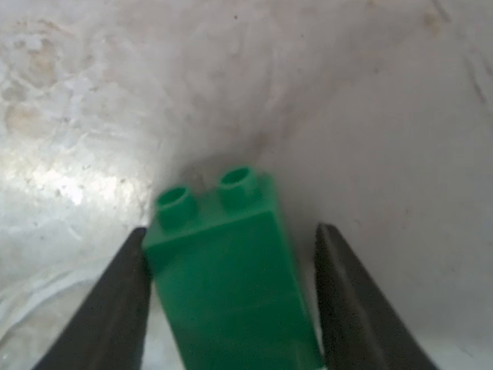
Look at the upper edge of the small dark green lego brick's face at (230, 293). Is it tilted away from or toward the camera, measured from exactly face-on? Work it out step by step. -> Normal (right, down, forward): (-0.04, 0.48, -0.88)
Result: toward the camera
